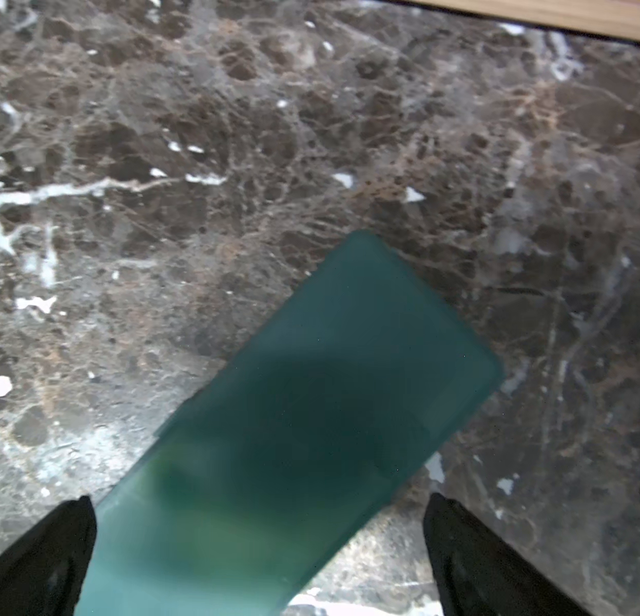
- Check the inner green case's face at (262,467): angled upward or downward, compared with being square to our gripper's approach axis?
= upward
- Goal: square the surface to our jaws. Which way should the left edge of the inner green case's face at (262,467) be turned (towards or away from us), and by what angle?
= turn it towards us by 5 degrees
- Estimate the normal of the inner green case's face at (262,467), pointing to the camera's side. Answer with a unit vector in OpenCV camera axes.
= (0.10, -0.04, -0.99)
